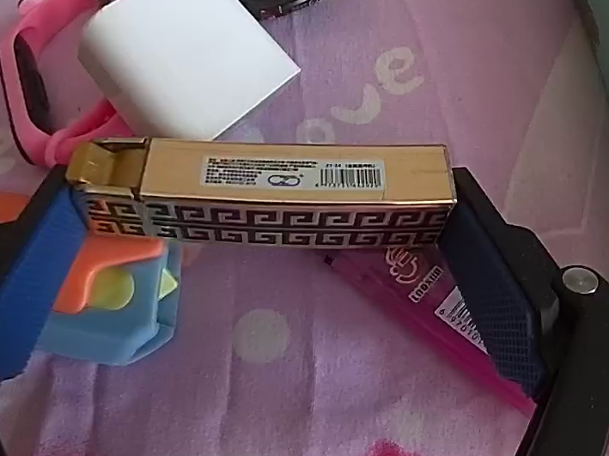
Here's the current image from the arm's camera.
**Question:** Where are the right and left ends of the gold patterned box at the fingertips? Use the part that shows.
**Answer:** <453, 196> and <65, 182>

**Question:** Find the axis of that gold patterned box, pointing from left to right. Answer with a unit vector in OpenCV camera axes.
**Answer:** x=1.00, y=0.02, z=0.04

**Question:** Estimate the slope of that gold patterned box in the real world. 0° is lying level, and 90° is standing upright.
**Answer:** 7°

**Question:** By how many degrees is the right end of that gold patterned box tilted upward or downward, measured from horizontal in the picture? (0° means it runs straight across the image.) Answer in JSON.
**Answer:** {"direction": "down", "degrees": 2}

